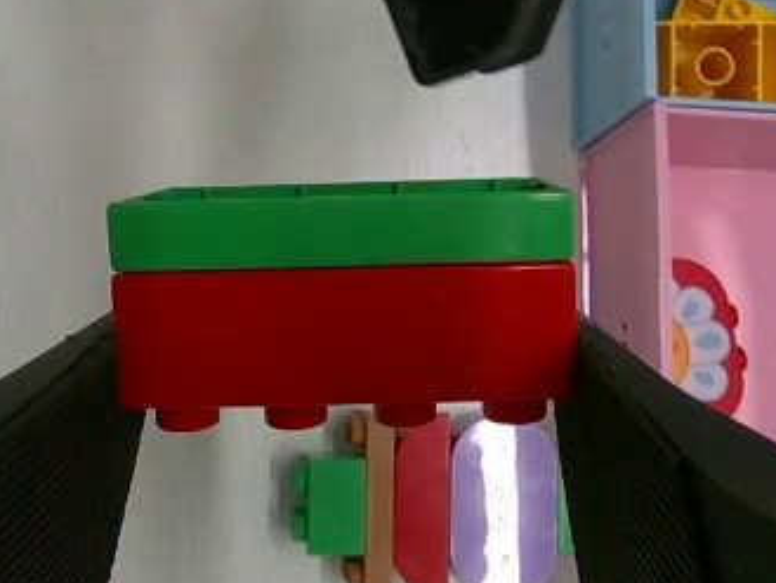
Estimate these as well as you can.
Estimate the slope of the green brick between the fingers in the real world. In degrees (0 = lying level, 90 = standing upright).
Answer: 9°
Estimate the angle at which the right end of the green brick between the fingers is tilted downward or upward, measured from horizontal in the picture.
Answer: 1° up
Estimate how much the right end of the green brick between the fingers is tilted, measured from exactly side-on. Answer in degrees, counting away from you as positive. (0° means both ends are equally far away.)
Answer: -4
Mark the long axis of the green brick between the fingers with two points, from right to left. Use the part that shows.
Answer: (x=574, y=221) and (x=109, y=231)
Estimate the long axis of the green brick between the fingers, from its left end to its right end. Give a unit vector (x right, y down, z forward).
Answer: [1.00, -0.02, -0.02]
